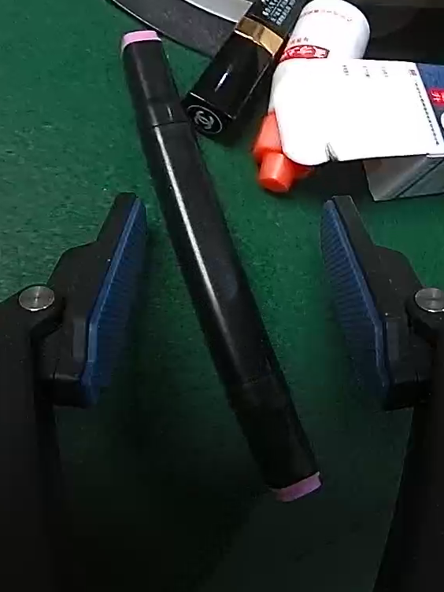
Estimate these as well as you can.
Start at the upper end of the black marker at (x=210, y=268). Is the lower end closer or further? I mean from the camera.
closer
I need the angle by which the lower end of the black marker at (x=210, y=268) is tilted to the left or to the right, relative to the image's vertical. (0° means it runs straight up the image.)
20° right
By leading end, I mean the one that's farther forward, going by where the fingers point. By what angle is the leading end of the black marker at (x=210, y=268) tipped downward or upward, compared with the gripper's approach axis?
46° up
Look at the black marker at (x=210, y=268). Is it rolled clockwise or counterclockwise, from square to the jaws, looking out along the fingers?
CCW
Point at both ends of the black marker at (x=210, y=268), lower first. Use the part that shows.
(x=299, y=493) and (x=133, y=33)
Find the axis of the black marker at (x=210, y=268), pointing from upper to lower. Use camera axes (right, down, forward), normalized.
(0.33, 0.94, -0.08)
